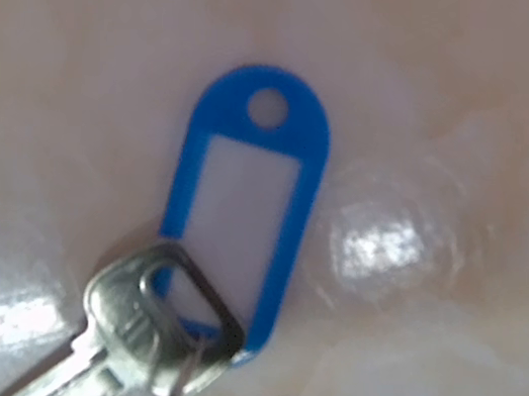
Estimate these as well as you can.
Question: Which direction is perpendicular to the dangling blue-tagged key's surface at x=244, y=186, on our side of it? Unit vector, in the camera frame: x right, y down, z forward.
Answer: x=0.09, y=0.40, z=-0.91

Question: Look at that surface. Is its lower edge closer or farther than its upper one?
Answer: farther

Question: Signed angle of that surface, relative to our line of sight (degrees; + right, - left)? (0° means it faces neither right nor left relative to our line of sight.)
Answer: 4

